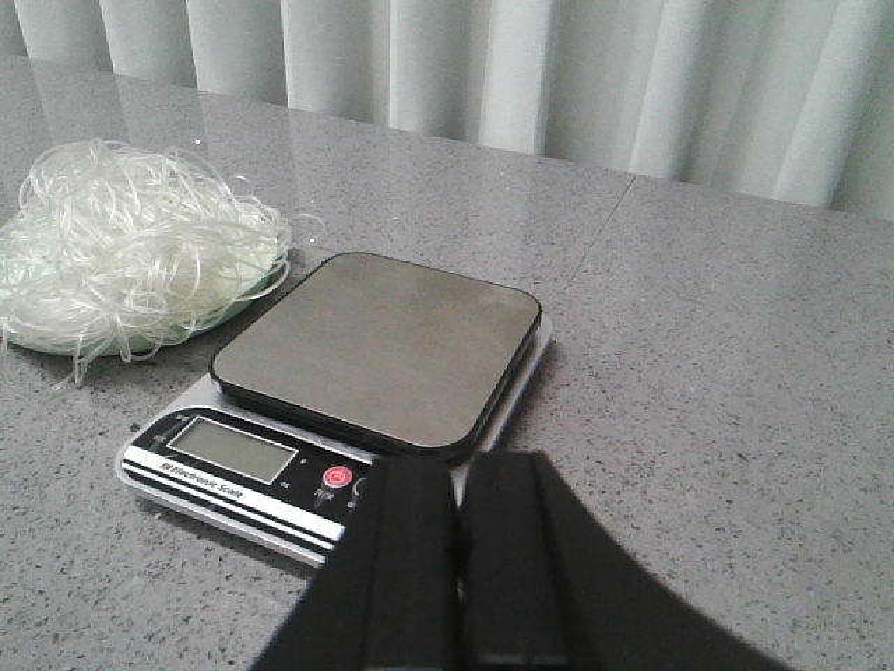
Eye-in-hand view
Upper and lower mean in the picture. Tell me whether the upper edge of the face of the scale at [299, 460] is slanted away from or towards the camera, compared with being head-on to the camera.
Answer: away from the camera
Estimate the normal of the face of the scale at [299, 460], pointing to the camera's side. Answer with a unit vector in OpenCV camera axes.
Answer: (0.00, -0.76, -0.65)
